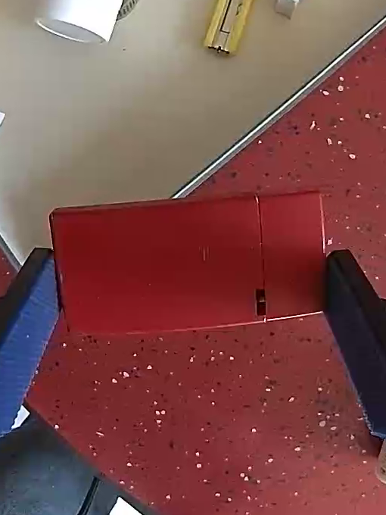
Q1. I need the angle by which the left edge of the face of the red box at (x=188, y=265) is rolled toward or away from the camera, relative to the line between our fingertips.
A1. Toward the camera by 2 deg

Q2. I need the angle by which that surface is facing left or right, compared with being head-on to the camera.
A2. Right by 1 deg

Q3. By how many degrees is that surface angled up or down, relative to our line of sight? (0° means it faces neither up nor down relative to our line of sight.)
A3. Down by 13 deg

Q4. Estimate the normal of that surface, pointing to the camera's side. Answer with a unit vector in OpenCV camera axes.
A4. x=0.03, y=0.20, z=-0.98

